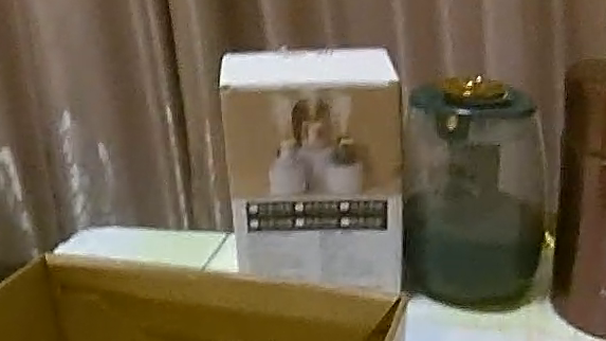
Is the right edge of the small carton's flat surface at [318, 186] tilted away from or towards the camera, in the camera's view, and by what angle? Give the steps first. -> Normal (right, down, forward): (0.02, 0.32, -0.95)
Result: 2 deg away.
